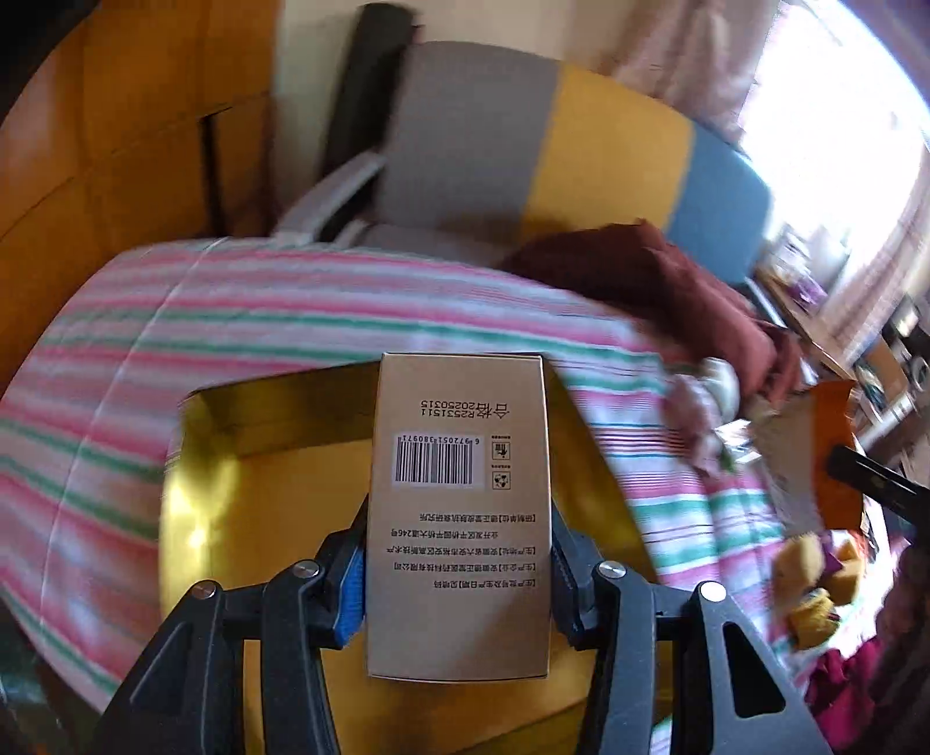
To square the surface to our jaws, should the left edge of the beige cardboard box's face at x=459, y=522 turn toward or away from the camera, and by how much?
Turn it 2 degrees toward the camera.
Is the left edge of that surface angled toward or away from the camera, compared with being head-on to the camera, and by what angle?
1 degree away.
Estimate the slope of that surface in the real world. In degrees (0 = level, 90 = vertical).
21 degrees.
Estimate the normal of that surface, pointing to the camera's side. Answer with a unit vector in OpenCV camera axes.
[-0.01, -0.39, -0.92]
